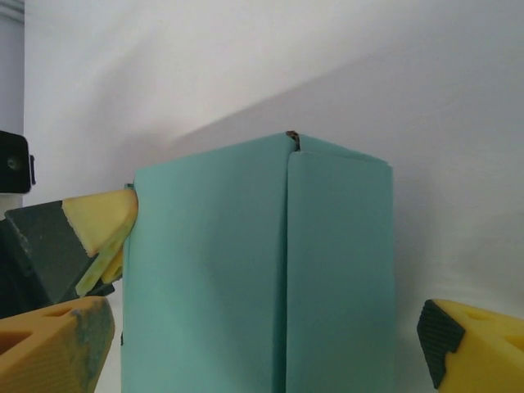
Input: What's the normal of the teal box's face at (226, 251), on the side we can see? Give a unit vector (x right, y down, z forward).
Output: [-0.80, -0.07, -0.60]
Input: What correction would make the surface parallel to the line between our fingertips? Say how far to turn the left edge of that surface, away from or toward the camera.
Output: Turn it toward the camera by 52 degrees
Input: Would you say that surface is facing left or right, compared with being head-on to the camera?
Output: Left
